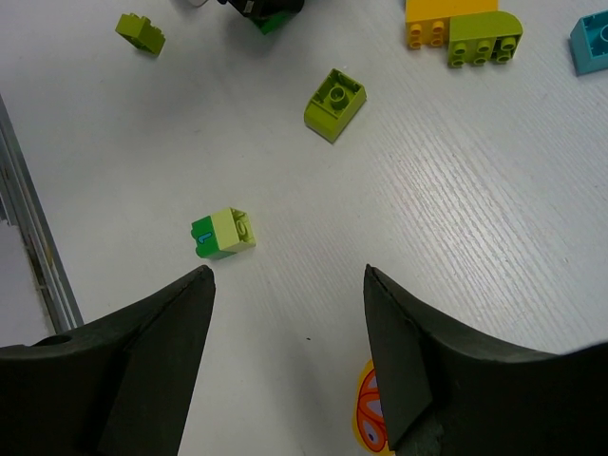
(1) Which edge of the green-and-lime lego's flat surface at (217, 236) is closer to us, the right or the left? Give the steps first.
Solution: Normal (right, down, forward): x=-0.30, y=-0.12, z=-0.95
Result: the right edge
